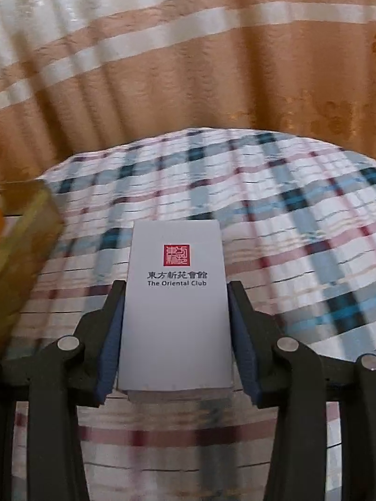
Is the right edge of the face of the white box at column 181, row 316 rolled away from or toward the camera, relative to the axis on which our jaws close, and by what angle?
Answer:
Toward the camera by 1 degree
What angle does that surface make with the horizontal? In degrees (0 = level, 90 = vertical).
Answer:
18 degrees
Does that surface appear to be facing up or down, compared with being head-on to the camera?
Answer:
Up
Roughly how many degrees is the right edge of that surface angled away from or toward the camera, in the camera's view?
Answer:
Away from the camera by 1 degree
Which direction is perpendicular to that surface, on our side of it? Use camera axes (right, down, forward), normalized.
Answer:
[0.03, -0.56, -0.83]
